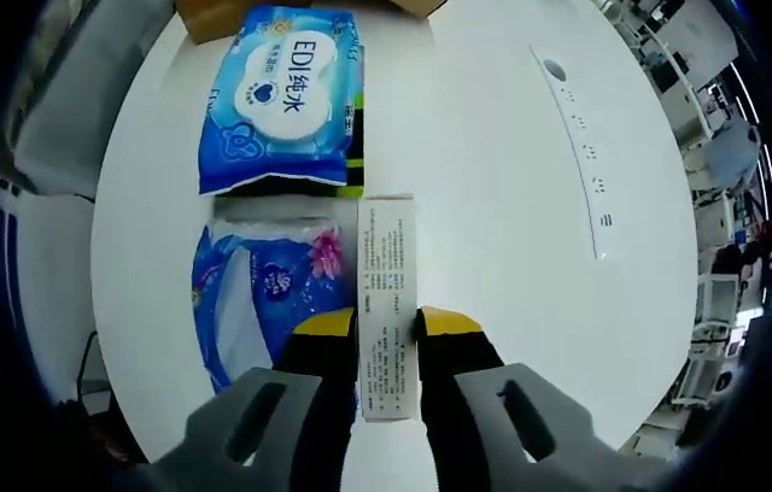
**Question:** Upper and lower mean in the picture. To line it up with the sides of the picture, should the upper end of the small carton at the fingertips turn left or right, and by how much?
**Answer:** Turn it right by 3°.

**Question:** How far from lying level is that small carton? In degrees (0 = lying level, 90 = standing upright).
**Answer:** 16°.

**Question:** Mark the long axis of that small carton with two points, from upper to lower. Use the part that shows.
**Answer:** column 381, row 197 and column 395, row 420

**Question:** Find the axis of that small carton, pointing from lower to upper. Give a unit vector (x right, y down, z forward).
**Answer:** (-0.05, -0.94, 0.35)

